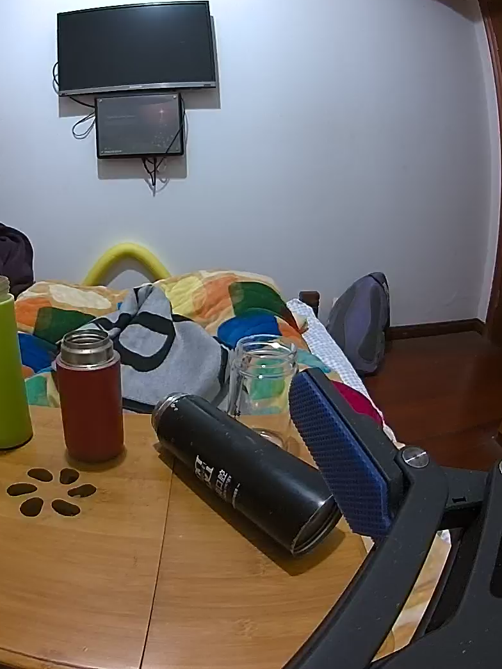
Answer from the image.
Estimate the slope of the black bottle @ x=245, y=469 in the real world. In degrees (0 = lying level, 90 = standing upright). 1°
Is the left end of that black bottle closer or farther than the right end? farther
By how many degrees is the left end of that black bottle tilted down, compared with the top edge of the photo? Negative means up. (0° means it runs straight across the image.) -38
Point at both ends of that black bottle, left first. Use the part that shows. x=162, y=401 and x=330, y=533
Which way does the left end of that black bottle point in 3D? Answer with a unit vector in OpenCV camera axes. [-0.68, -0.30, 0.67]
